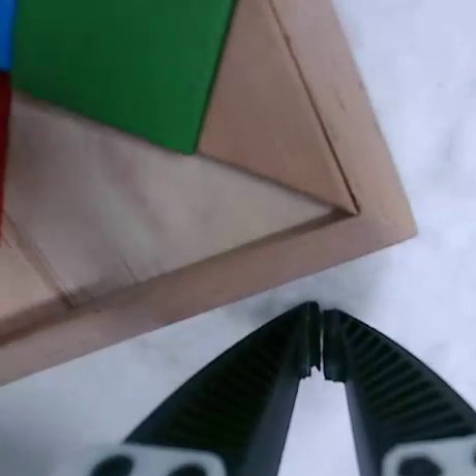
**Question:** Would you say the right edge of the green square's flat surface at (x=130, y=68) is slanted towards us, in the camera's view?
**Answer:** Yes.

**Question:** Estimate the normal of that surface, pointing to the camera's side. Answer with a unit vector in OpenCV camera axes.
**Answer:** [-0.23, 0.40, -0.89]

